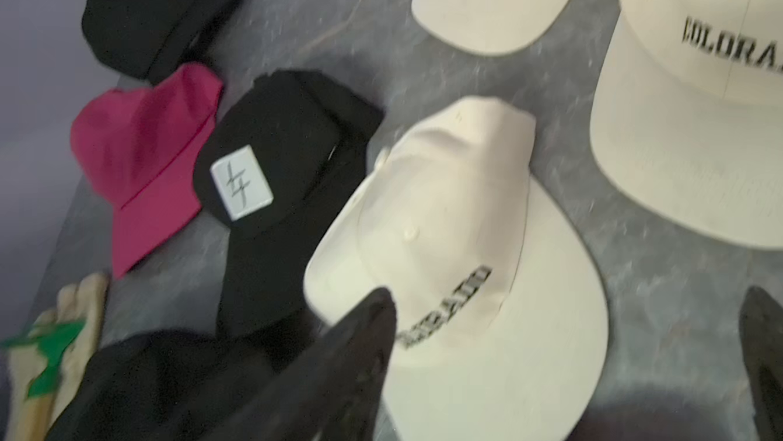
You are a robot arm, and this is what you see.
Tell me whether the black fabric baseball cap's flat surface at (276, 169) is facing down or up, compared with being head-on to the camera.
down
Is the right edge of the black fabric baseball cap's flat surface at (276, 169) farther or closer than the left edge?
closer
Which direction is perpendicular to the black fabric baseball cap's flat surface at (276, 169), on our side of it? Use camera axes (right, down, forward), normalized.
x=-0.57, y=0.23, z=-0.79
